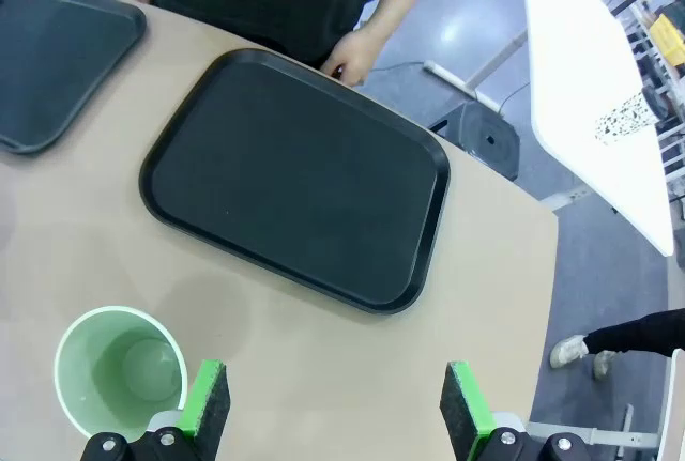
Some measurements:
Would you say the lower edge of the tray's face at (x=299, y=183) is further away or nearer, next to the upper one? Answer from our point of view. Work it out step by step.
Normal (right, down, forward): x=0.33, y=-0.30, z=-0.90
Result: nearer

